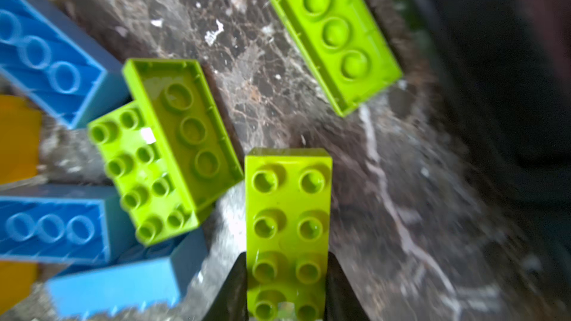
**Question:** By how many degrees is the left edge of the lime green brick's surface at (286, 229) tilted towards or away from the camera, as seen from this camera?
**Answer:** 1 degree away.

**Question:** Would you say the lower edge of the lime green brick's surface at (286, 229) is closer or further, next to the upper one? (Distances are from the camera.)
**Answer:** Further.

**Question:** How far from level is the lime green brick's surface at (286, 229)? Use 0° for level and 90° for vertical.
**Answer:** 2 degrees.

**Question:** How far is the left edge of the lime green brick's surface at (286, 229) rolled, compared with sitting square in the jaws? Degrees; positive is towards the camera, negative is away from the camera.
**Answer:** -2

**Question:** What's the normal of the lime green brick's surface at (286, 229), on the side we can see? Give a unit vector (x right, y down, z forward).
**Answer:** x=-0.02, y=0.18, z=-0.98

